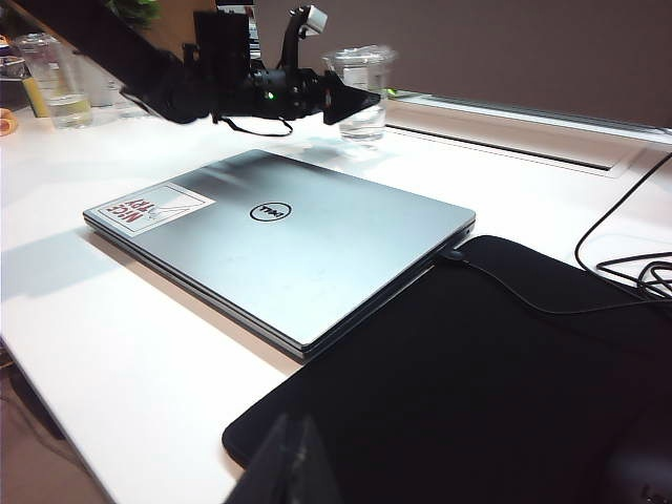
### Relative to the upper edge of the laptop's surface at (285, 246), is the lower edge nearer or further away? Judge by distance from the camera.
Nearer.

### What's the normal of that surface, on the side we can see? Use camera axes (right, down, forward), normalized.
x=-0.06, y=-0.85, z=-0.53

